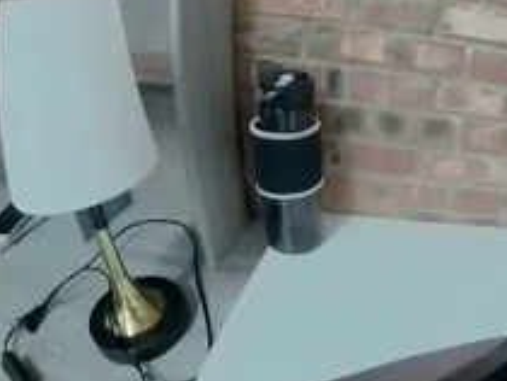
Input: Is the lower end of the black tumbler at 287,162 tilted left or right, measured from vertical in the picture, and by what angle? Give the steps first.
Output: Ends: lower 294,253; upper 287,71
Result: right by 2°
